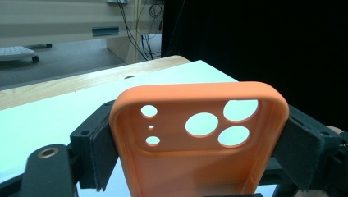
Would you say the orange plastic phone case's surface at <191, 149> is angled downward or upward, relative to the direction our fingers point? down
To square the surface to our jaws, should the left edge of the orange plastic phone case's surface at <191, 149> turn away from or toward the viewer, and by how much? turn it away from the viewer by 1°
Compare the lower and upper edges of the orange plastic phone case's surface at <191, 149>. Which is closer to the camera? upper
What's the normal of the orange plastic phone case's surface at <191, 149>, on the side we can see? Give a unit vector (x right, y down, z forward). (0.01, 0.47, -0.88)
